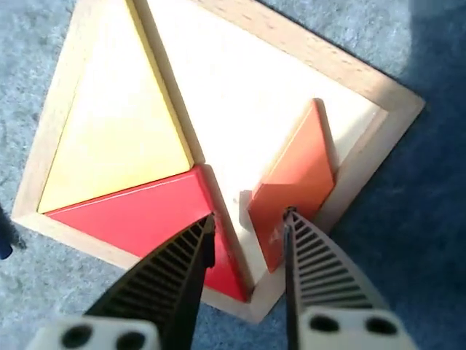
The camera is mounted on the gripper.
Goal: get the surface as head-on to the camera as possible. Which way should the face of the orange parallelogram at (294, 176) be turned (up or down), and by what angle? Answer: turn it up by 20°
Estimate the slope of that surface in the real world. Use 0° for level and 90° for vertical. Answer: 4°
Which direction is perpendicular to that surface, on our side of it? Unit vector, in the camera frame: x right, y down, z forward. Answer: [-0.10, 0.33, -0.94]
